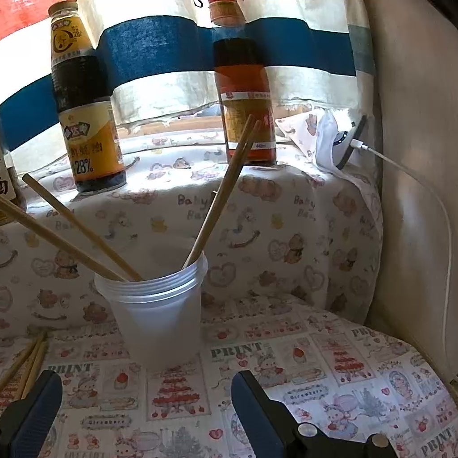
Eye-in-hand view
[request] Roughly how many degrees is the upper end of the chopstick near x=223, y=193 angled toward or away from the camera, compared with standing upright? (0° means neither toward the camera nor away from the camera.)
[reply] 16 deg away from the camera
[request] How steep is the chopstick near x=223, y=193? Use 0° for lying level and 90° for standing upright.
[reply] 58 deg
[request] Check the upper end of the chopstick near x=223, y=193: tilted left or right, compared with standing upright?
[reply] Right
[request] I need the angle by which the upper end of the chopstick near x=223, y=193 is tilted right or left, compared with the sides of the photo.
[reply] 25 deg right
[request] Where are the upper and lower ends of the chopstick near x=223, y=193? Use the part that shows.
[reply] x=257, y=117 and x=187, y=271
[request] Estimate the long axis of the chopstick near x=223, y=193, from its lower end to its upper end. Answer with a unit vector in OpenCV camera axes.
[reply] (0.44, -0.89, -0.07)
